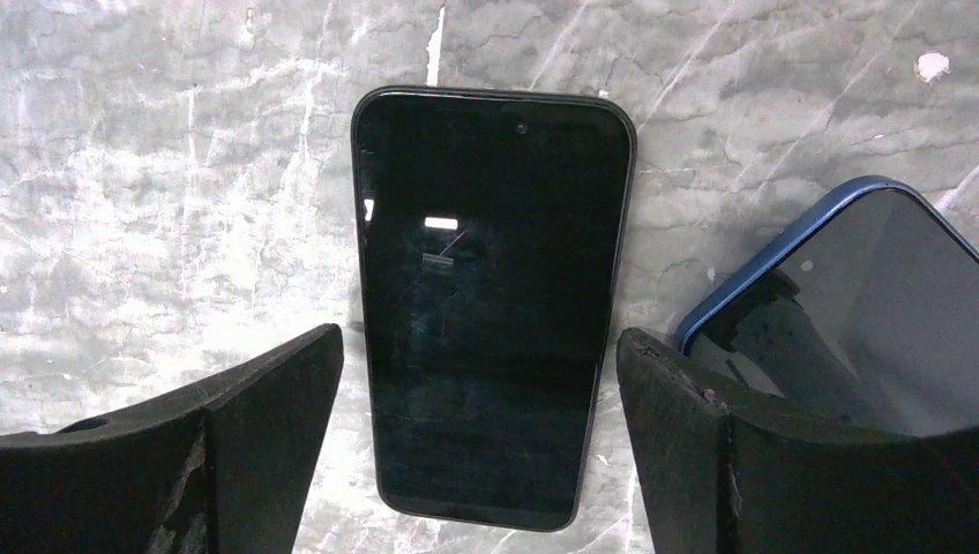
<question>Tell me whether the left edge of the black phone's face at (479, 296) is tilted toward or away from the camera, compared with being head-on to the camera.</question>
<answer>Away.</answer>
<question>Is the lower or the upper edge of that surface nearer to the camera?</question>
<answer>Upper.</answer>
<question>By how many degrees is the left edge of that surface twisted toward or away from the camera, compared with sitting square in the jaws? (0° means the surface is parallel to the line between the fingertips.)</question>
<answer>Away by 5°.</answer>
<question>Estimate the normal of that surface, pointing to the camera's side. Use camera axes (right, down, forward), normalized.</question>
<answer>[-0.11, 0.41, -0.91]</answer>
